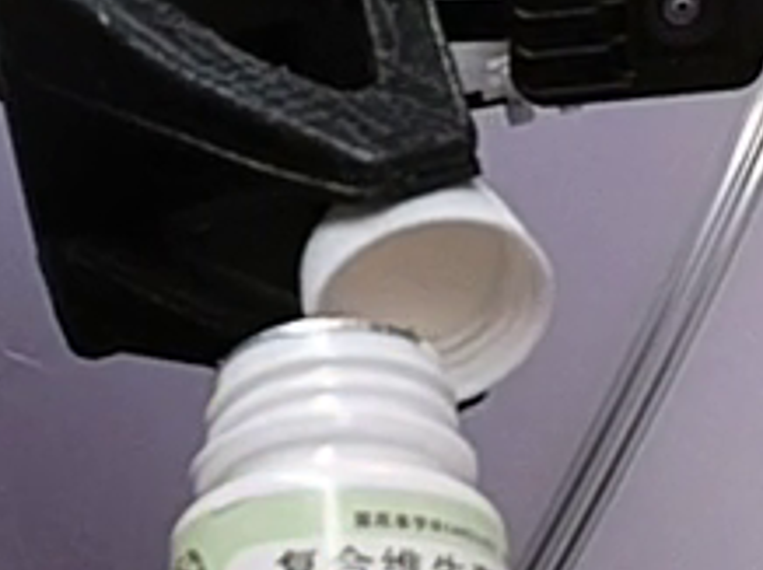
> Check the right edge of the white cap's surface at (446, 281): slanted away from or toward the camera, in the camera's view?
away from the camera
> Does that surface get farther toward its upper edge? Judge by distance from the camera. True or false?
false
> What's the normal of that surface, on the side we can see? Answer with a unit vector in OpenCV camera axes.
x=0.11, y=0.54, z=-0.83
